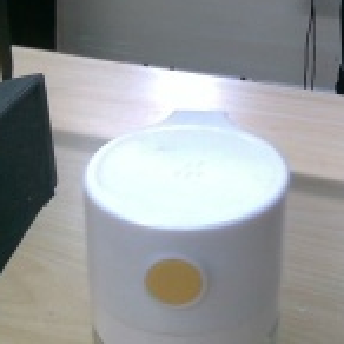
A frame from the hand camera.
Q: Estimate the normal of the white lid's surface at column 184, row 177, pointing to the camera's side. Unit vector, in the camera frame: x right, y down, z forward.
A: [-0.02, -0.86, -0.51]
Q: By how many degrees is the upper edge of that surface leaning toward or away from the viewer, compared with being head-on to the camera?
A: away by 59 degrees
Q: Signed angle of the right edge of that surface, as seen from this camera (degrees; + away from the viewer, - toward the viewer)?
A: -1
